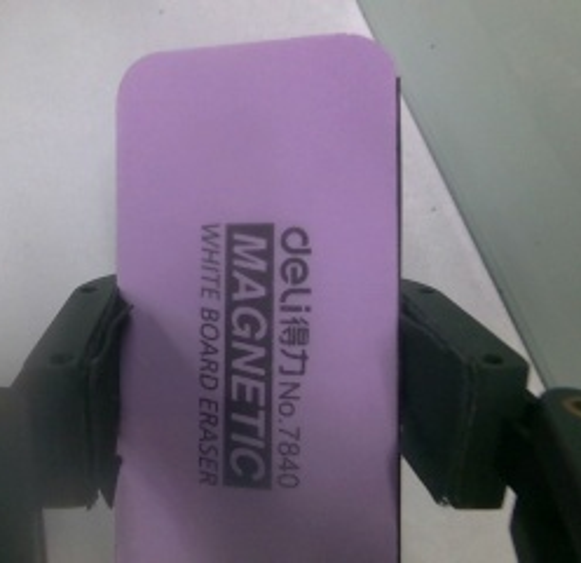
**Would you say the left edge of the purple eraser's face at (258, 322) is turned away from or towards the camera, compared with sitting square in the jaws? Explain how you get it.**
Normal (right, down, forward): [-0.07, -0.03, -1.00]
Line between the fingertips: [0.99, 0.01, 0.17]
Result: Away

